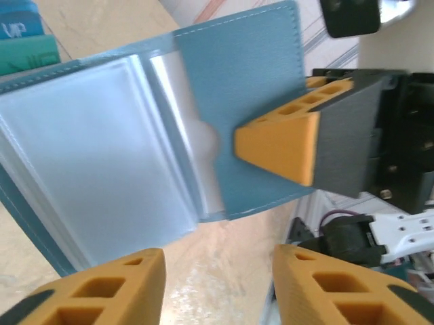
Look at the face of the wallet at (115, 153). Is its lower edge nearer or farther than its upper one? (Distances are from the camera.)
farther

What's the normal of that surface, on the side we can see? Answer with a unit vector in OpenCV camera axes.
(0.43, 0.25, -0.86)

